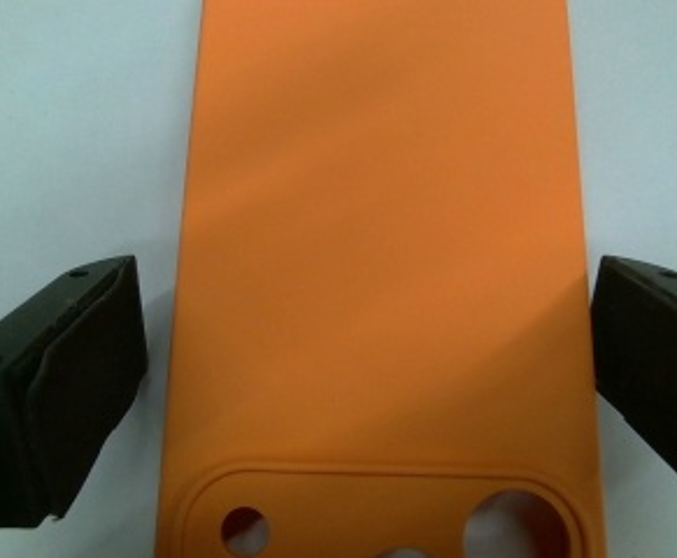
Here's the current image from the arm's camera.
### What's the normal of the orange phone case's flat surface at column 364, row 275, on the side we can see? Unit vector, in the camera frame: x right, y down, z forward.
[-0.02, -0.20, -0.98]

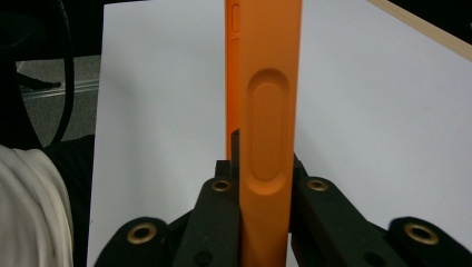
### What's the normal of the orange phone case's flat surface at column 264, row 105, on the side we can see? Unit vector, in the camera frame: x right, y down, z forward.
[0.01, 0.29, -0.96]

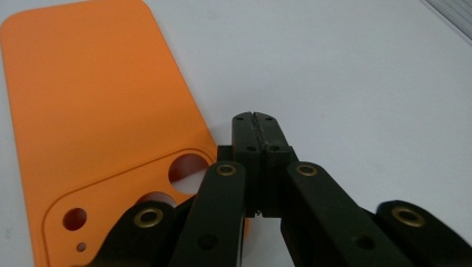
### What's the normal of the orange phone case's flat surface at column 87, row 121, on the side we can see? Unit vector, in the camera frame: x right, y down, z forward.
[0.14, -0.44, -0.88]

